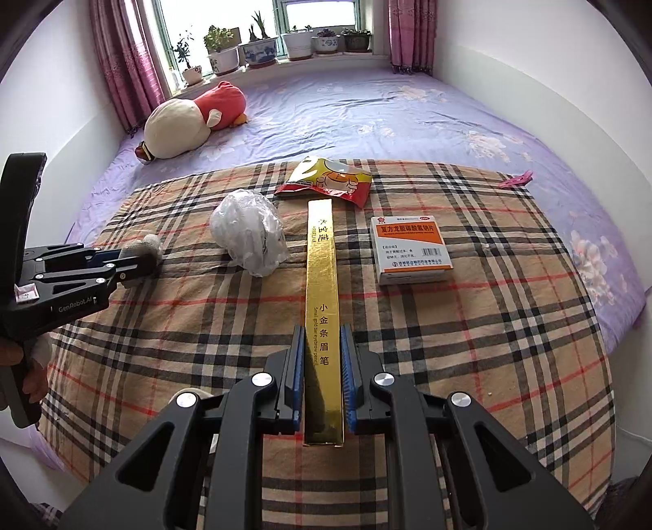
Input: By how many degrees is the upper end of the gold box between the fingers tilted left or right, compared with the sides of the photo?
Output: 2 degrees left
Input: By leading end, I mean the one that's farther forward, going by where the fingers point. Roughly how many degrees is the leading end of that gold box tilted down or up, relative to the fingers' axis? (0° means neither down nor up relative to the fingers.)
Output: 34 degrees up
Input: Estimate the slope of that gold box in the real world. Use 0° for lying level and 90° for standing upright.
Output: 3 degrees
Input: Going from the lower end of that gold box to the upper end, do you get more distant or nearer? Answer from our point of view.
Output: More distant
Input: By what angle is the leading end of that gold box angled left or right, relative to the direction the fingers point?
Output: 2 degrees left
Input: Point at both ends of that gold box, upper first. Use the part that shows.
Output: 319,198 and 326,446
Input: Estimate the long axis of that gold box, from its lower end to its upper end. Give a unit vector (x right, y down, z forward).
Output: [-0.03, -0.74, 0.67]
